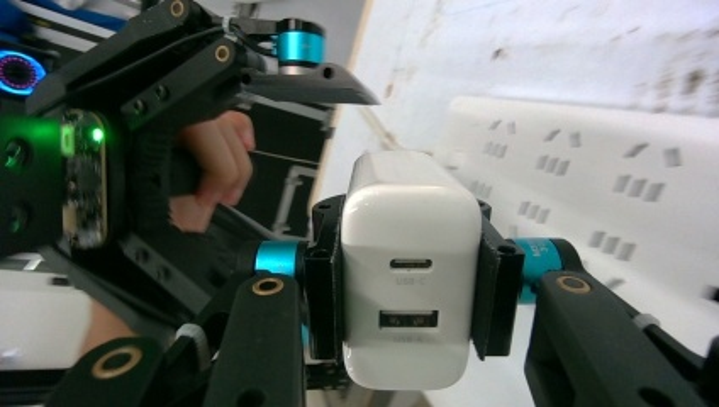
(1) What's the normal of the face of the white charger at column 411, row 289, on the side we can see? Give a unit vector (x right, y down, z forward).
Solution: [-0.01, 0.26, -0.96]
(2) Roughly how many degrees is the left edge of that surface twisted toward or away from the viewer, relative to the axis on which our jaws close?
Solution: 1° away
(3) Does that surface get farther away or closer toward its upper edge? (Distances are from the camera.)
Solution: Closer
